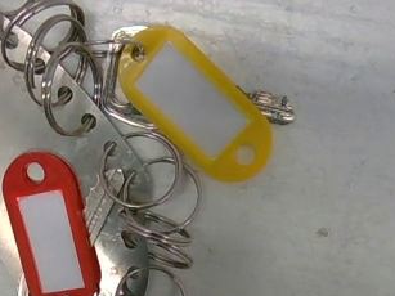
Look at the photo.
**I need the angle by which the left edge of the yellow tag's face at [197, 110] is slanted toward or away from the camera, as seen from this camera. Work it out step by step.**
Normal (right, down, forward): [0.01, 0.09, -1.00]
Result: 1 degree toward the camera.

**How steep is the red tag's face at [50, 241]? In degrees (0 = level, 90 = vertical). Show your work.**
Normal (right, down, forward): [0.01, 0.04, -1.00]
Up: [-0.02, 0.09, -1.00]
Result: 3 degrees.

